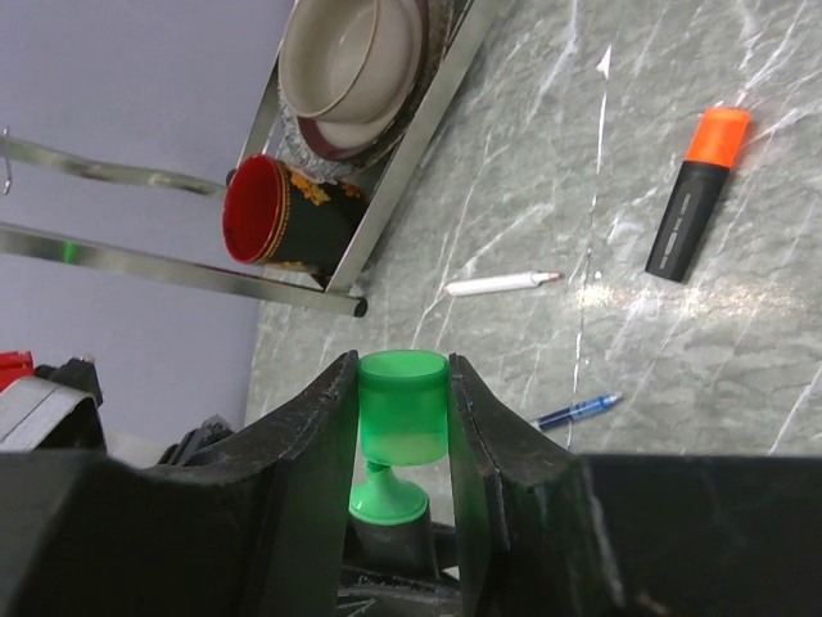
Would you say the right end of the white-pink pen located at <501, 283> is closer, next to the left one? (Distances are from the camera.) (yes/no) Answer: Yes.
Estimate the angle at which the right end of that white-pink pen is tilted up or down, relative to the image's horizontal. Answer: Up by 7°.
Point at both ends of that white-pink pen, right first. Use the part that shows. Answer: <560, 275> and <445, 290>
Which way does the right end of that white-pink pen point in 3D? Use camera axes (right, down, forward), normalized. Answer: (0.70, -0.07, -0.72)
